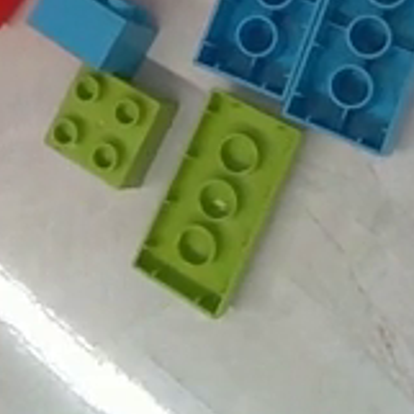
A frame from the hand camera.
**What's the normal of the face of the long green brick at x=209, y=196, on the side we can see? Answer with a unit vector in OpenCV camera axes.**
(-0.35, 0.03, -0.94)

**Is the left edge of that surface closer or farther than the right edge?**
farther

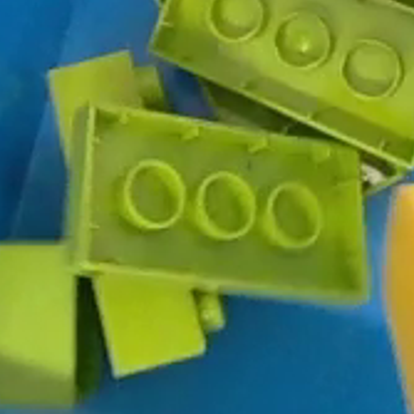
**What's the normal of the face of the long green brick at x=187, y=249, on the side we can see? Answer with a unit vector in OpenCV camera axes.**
(0.27, -0.08, -0.96)

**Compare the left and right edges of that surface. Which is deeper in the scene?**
right

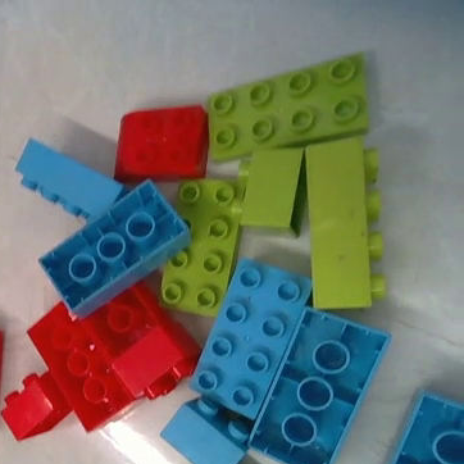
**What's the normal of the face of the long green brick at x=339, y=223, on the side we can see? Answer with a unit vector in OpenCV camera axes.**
(-0.22, -0.16, -0.96)

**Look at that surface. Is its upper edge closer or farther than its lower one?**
farther

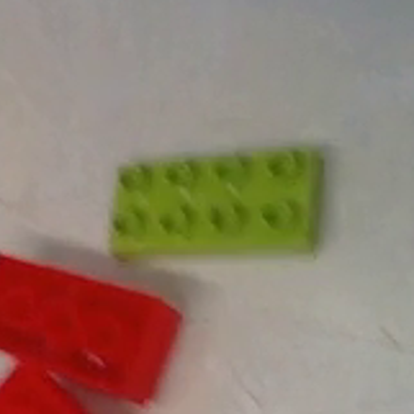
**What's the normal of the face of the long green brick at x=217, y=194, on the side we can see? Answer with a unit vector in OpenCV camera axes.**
(-0.38, -0.35, -0.86)

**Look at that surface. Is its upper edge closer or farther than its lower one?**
farther

